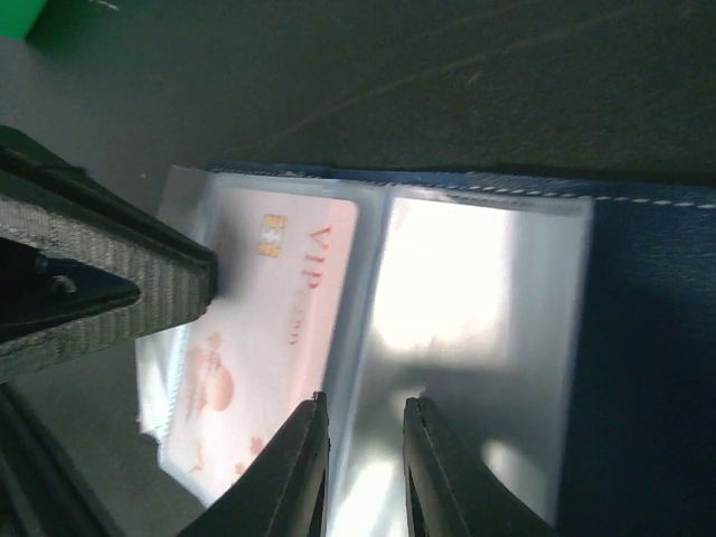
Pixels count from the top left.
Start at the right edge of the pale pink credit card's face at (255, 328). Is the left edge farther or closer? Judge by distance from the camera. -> Farther.
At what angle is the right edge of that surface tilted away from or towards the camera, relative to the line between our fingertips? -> 34° towards.
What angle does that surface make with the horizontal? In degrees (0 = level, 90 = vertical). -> 2°.
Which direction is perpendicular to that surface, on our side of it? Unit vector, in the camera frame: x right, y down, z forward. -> (-0.56, -0.14, -0.81)
